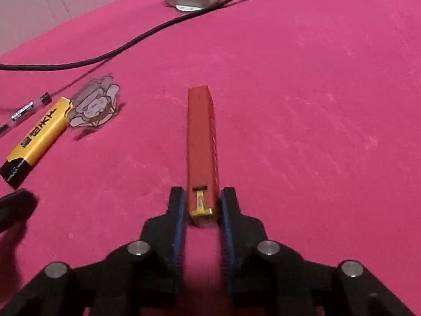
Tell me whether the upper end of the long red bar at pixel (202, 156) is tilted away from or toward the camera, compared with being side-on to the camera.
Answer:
Away from the camera
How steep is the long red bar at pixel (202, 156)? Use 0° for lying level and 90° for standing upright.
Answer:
0 degrees
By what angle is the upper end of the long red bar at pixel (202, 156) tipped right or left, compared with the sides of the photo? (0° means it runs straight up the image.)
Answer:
Left by 1 degree
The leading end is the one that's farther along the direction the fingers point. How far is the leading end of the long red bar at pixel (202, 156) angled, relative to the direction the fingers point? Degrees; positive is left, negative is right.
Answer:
1
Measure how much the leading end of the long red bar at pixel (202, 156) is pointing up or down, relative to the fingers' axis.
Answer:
Up by 35 degrees
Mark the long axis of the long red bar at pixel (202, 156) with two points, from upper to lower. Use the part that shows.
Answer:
(200, 85) and (204, 226)
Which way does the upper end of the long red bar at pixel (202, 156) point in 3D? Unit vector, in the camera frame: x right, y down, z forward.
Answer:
x=-0.04, y=-0.84, z=0.54
